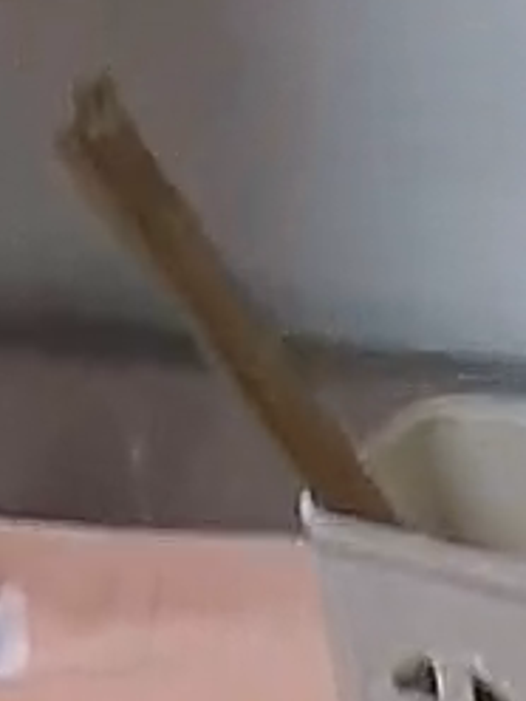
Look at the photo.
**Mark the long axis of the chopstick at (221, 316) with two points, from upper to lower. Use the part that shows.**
(67, 96) and (379, 535)

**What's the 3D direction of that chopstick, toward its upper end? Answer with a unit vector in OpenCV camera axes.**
(-0.54, -0.75, -0.37)

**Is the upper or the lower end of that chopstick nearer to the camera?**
the upper end

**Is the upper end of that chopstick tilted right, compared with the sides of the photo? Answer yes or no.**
no

